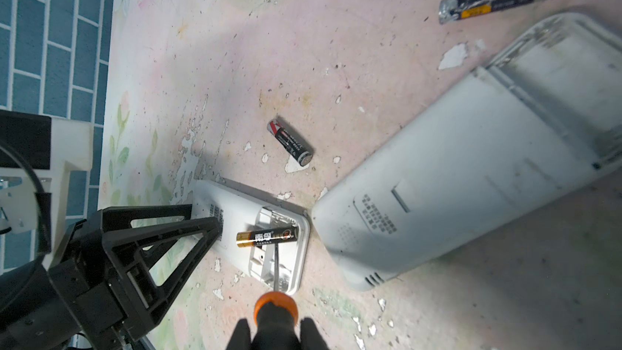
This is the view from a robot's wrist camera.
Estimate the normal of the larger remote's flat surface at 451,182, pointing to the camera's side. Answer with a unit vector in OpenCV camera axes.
x=-0.54, y=-0.07, z=-0.84
